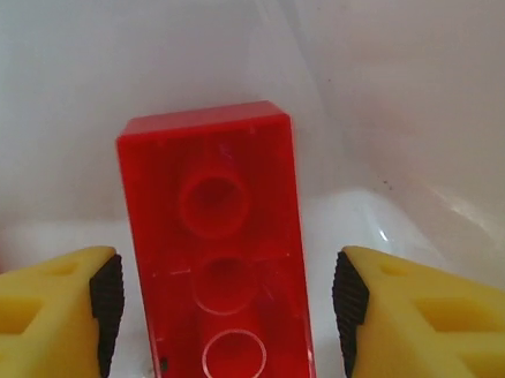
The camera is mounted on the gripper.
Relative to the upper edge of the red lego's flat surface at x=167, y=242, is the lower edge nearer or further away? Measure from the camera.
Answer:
Further away
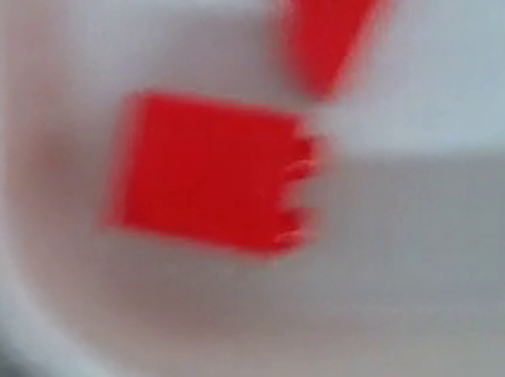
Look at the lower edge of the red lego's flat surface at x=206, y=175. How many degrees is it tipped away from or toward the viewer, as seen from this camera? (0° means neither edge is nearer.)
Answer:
0 deg
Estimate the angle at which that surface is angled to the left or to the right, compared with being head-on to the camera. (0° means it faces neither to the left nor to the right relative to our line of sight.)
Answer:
To the right by 1 deg
